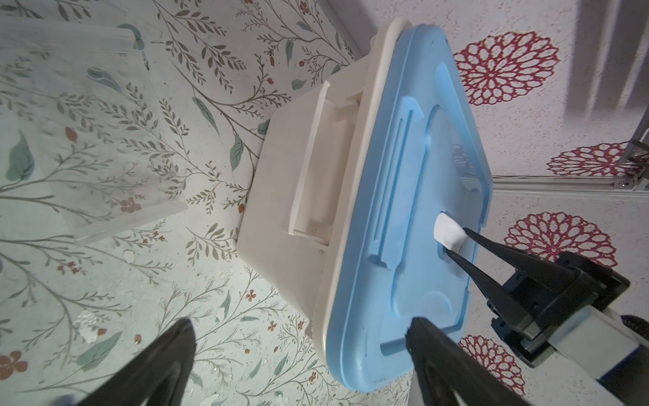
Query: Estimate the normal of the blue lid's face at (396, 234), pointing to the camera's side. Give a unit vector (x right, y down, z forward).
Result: [0.76, 0.09, -0.64]
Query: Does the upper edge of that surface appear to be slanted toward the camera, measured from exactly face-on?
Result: Yep.
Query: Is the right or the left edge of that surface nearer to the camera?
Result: The left edge.
